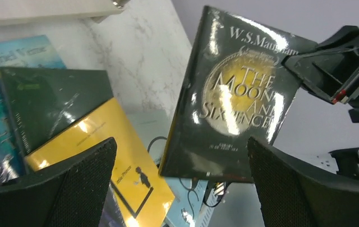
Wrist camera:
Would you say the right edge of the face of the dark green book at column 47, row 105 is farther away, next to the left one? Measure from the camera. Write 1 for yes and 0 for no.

1

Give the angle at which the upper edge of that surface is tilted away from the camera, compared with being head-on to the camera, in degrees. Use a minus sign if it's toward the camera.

18

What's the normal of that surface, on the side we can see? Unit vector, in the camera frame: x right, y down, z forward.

[0.82, -0.26, -0.52]

